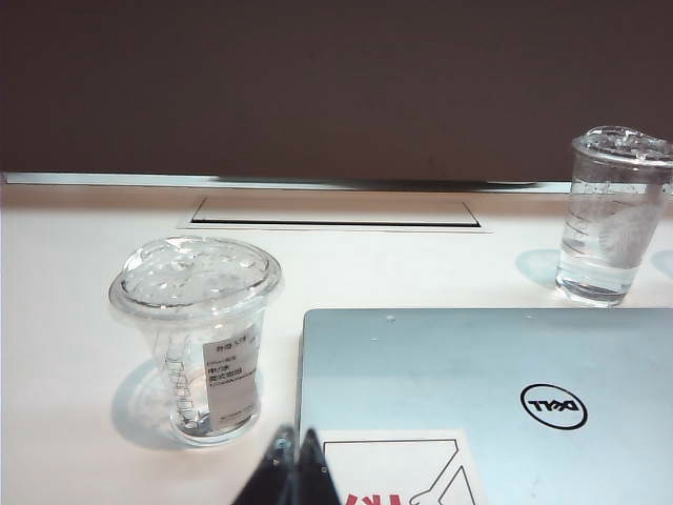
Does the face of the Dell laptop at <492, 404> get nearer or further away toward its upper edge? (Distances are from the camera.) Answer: Further away.
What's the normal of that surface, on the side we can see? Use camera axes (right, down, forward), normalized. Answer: [0.03, -0.89, -0.45]
